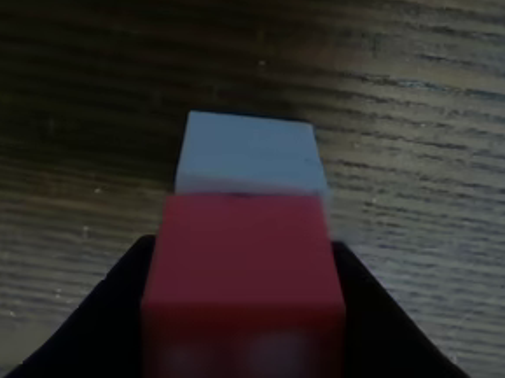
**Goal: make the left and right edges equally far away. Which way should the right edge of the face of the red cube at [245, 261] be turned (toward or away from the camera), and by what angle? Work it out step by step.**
Normal (right, down, forward): x=0.06, y=-0.83, z=-0.55
Result: Turn it toward the camera by 5°

